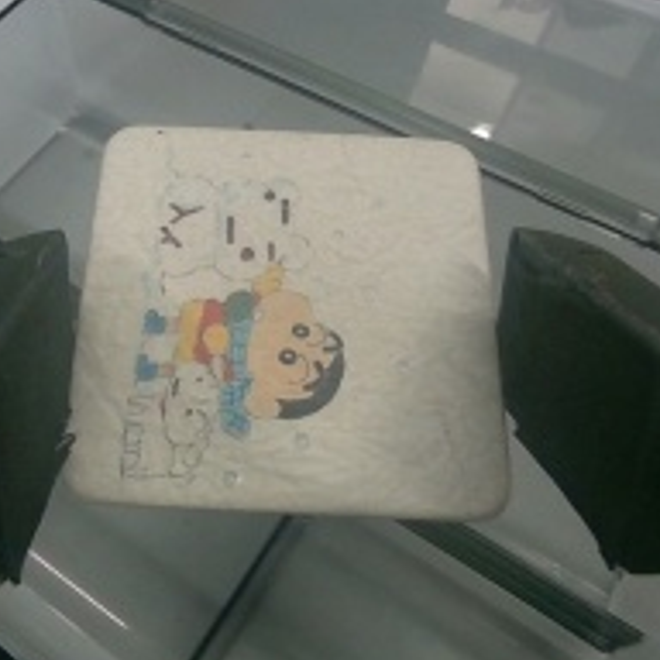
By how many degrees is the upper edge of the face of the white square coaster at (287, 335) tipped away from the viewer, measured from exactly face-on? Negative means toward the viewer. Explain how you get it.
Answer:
Normal (right, down, forward): (0.14, -0.31, -0.94)
Result: 18
